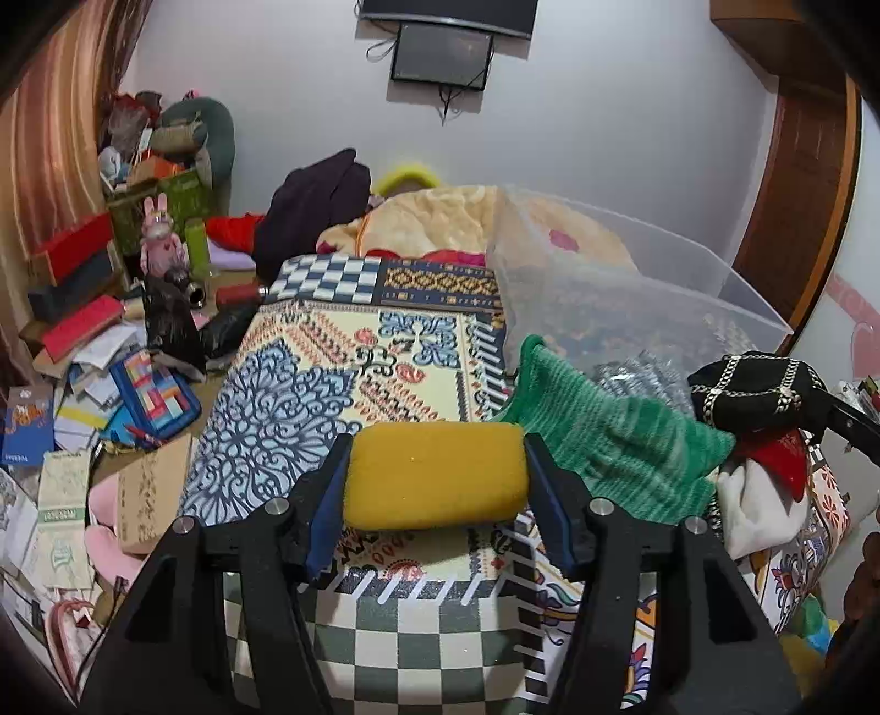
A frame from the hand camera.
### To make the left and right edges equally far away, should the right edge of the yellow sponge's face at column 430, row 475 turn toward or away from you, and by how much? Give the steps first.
Normal (right, down, forward): x=0.09, y=-0.60, z=-0.79
Result: Turn it 4 degrees toward me

